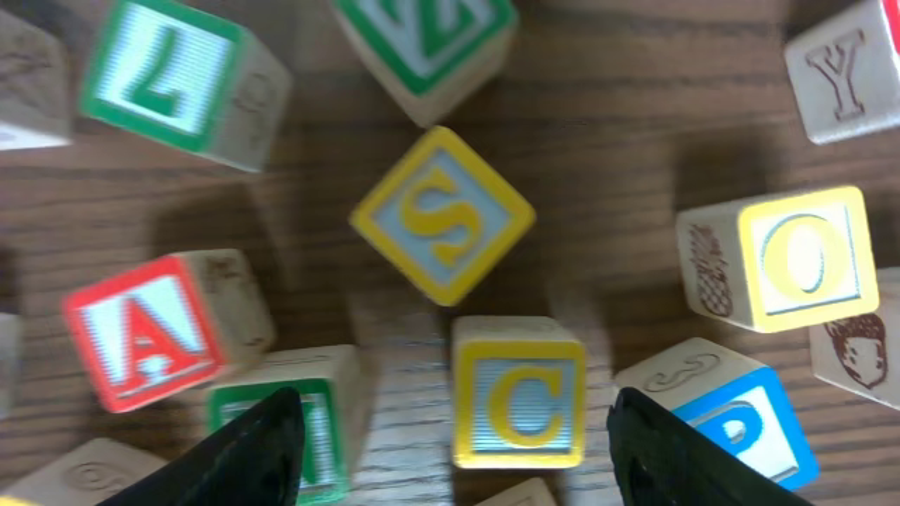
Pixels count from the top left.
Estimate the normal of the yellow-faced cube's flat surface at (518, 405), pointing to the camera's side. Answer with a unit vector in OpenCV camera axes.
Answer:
[-0.01, 0.04, -1.00]
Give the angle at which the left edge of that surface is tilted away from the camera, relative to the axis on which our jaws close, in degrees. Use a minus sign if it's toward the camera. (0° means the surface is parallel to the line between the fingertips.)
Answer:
0
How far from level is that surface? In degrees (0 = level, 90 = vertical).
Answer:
1 deg
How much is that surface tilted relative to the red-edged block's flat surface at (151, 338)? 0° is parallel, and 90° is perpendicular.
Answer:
1 deg
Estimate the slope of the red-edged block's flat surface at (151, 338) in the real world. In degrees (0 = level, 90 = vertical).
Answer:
0 deg
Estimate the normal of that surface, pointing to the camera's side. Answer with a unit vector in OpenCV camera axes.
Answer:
[0.01, 0.04, -1.00]
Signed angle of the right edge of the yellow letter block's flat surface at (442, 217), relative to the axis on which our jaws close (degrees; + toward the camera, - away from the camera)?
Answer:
-1
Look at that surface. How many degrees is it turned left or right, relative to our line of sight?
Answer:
1 deg left
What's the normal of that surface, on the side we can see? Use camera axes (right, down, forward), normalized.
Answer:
[0.00, 0.03, -1.00]
